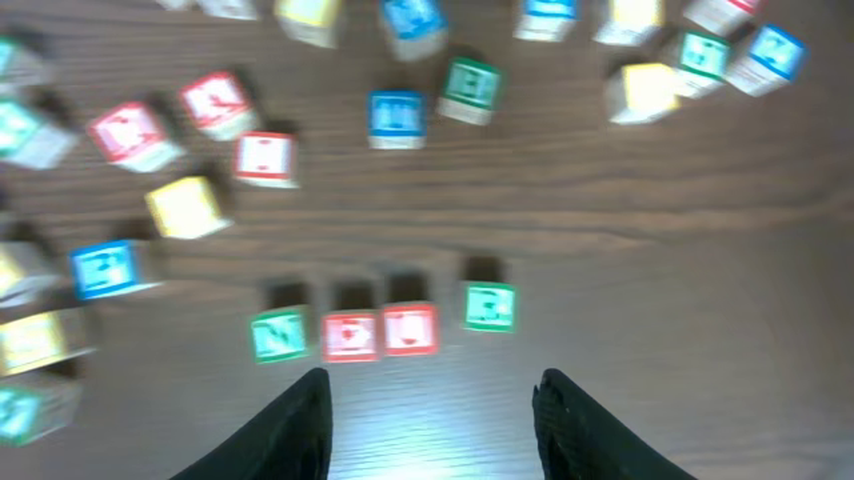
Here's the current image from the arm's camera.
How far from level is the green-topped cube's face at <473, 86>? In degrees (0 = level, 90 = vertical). 0 degrees
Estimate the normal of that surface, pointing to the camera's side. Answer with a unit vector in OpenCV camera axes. (0.07, -0.06, -1.00)
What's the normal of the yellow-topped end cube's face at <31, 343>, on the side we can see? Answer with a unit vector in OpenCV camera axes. (0.07, -0.05, -1.00)
